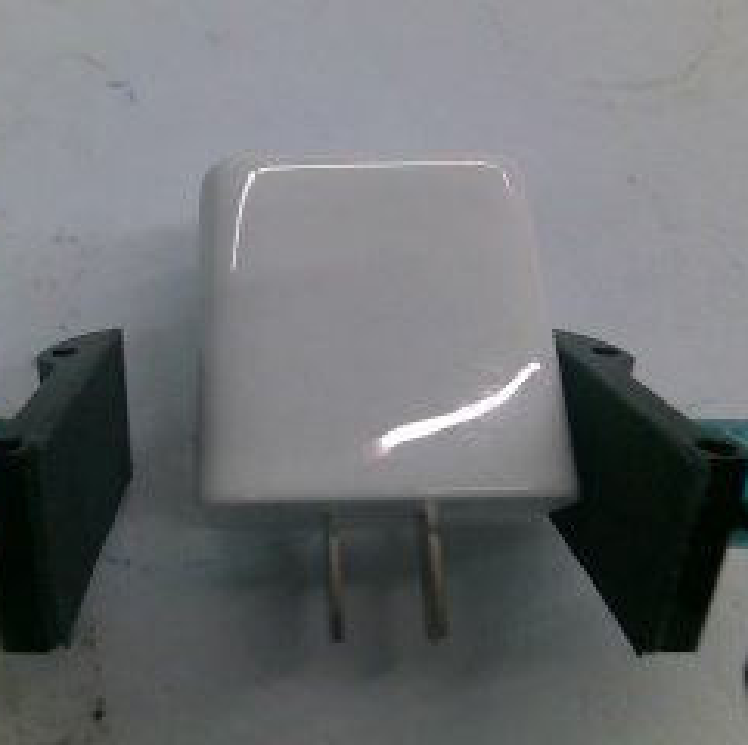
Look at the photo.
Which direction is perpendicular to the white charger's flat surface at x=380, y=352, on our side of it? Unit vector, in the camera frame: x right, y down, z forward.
[0.15, -0.32, -0.94]
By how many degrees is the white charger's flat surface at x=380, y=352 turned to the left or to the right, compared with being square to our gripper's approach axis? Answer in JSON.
{"direction": "none", "degrees": 0}
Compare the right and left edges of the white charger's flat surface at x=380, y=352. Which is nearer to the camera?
Left.
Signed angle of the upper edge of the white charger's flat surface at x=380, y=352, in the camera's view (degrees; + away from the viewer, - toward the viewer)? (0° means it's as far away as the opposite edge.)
21
